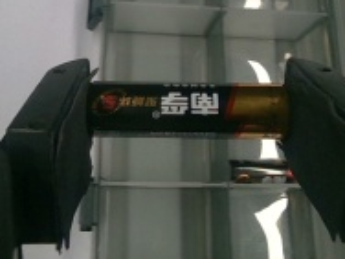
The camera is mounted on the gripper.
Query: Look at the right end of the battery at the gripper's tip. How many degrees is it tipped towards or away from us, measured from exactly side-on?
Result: 4 deg away from us.
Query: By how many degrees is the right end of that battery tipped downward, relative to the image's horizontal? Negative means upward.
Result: 1
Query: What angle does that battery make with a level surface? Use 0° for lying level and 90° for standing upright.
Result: 6 deg.
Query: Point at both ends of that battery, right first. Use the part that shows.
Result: (x=287, y=112) and (x=88, y=109)
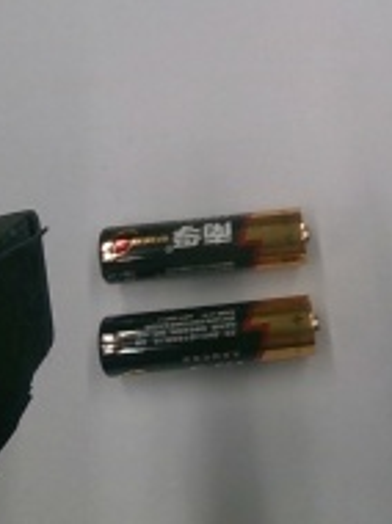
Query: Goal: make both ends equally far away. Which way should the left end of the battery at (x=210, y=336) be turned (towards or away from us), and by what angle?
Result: Turn it 5 deg towards us.
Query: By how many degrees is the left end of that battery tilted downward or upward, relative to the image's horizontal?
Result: 7 deg downward.
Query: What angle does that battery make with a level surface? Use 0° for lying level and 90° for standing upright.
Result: 3 deg.
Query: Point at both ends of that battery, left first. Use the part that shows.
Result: (x=99, y=349) and (x=316, y=323)
